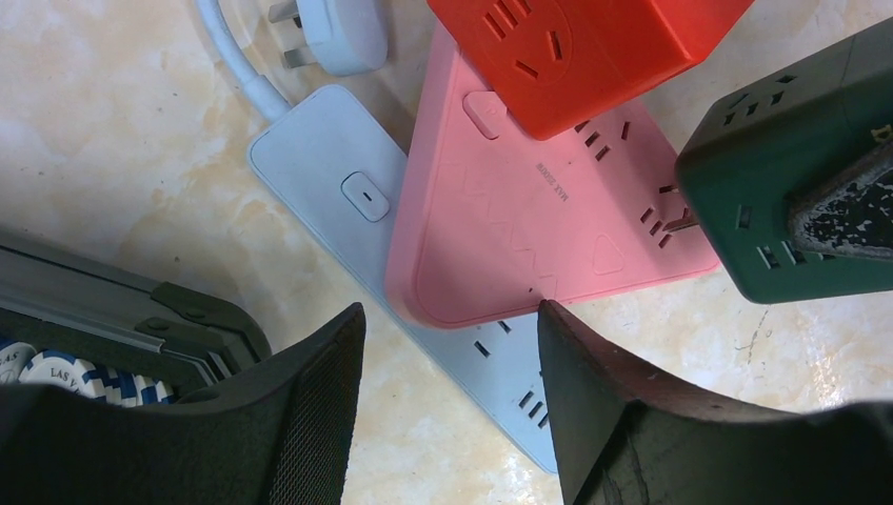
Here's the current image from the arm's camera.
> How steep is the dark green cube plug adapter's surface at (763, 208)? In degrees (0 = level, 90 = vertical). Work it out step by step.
Normal (right, down, forward): (-0.62, 0.54, -0.57)
Up: (0.10, 0.20, -0.97)
Result: 53 degrees.
